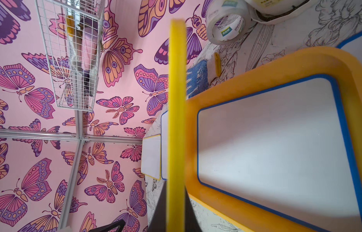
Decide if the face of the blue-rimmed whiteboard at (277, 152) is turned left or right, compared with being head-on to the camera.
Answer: Left
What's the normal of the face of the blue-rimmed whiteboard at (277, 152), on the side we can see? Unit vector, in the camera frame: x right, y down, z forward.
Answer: (-0.83, -0.14, -0.53)
